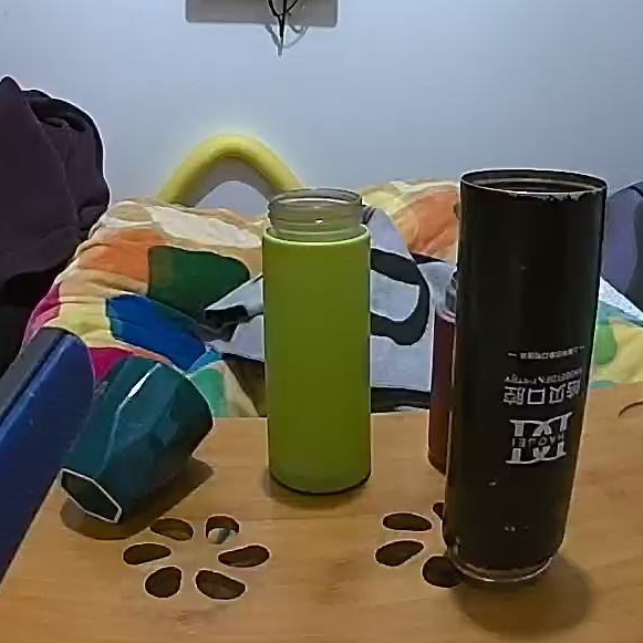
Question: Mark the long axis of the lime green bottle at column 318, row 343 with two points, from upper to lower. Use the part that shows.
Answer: column 316, row 189 and column 322, row 495

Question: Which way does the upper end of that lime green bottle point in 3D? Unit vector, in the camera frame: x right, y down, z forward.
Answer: (-0.01, -0.93, -0.36)

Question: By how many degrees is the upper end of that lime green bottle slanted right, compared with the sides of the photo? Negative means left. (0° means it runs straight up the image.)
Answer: -1

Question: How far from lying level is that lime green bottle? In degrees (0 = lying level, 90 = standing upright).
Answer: 88 degrees

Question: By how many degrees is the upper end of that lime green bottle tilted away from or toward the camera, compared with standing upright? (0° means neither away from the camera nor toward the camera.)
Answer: 2 degrees away

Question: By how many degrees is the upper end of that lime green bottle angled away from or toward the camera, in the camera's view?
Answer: 24 degrees toward

